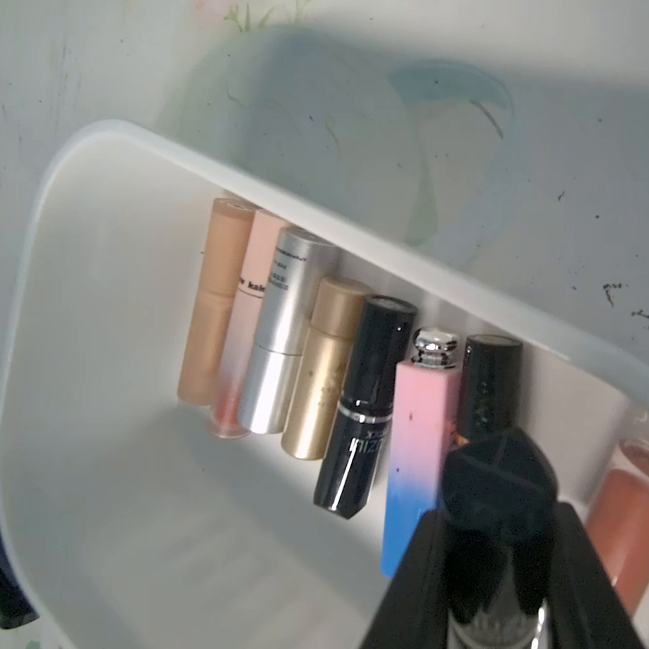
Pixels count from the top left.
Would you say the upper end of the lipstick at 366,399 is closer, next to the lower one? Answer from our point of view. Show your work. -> Ends: upper 392,296; lower 337,516
Axis, lower to upper (right, down, forward): [0.21, -0.94, -0.27]
Result: Yes.
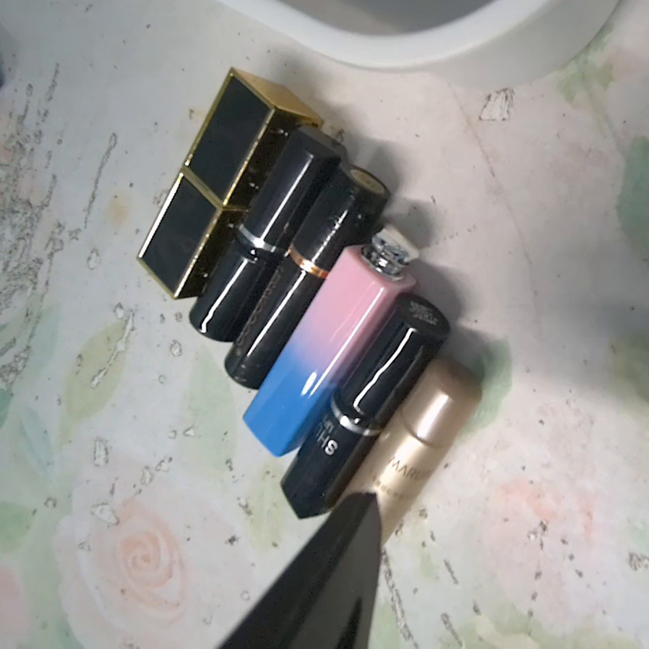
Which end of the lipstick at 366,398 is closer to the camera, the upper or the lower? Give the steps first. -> Ends: lower 291,511; upper 430,304
Axis, upper to lower (right, down, forward): [-0.47, 0.74, 0.49]
Result: The upper end.
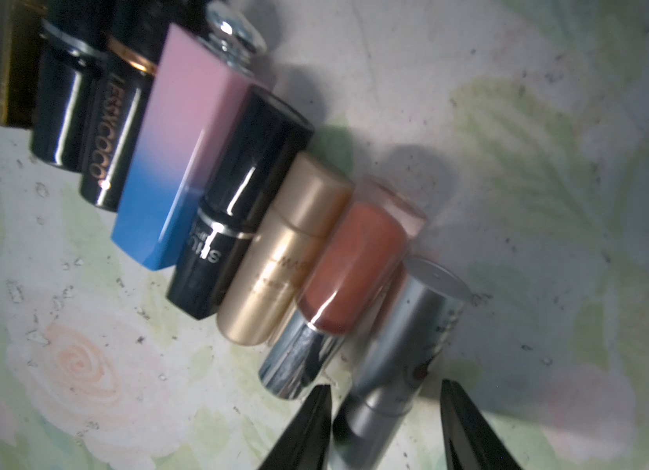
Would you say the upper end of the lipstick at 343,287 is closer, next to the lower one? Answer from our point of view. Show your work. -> Ends: upper 402,197; lower 274,394
Axis, lower to upper (right, down, forward): [0.49, -0.80, -0.35]
Result: Yes.
